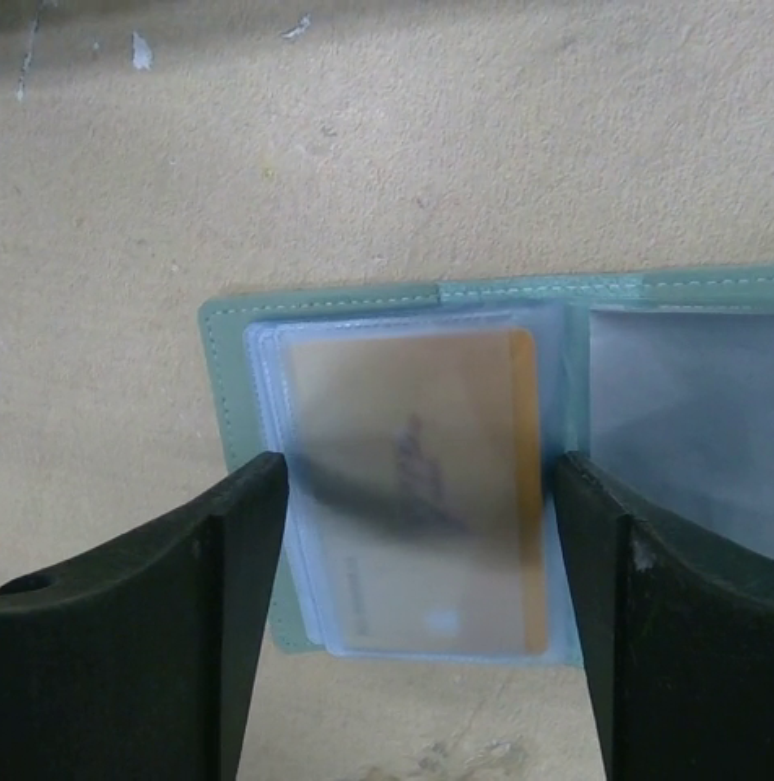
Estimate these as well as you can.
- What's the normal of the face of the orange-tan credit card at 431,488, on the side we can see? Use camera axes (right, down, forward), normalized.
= x=-0.23, y=0.35, z=-0.91
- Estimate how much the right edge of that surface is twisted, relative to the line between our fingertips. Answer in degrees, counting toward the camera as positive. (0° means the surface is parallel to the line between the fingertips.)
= 10
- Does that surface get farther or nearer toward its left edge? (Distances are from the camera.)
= Farther.
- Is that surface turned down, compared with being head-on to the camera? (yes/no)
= Yes.
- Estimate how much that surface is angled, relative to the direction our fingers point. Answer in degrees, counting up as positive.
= 30
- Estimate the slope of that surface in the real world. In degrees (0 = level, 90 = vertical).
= 1 deg.
